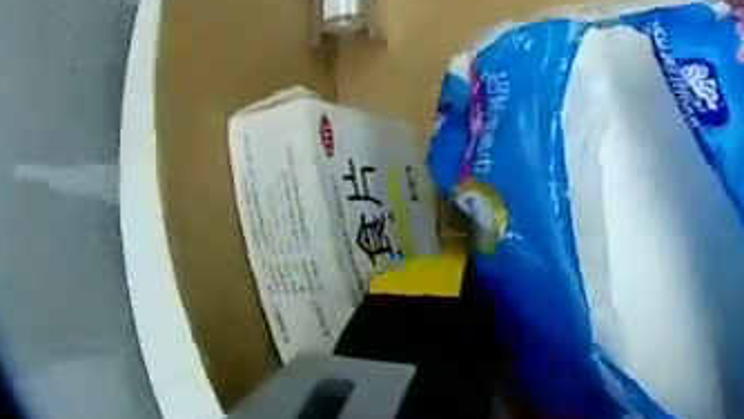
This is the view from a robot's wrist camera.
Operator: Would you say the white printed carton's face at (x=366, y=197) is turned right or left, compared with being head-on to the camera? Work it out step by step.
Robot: Normal (right, down, forward): [0.82, -0.19, -0.54]
Result: right
